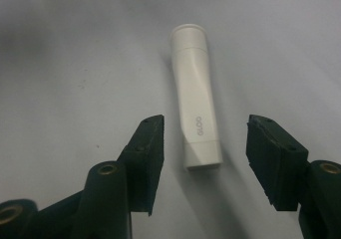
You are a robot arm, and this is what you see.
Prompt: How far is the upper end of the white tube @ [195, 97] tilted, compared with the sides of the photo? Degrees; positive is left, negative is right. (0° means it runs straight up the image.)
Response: 6

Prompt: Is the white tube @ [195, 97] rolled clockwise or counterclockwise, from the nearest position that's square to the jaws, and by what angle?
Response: counterclockwise by 6 deg

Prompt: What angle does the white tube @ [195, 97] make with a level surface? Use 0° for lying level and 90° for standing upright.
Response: 2 deg

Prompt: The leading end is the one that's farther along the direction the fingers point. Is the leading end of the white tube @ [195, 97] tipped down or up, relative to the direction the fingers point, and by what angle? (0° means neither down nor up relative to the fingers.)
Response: up by 51 deg

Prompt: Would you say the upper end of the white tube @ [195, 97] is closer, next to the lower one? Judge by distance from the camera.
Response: no

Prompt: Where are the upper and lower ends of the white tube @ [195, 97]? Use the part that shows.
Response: [188, 24] and [202, 166]

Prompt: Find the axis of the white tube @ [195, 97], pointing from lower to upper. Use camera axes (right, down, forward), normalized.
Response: x=-0.04, y=-0.93, z=0.38

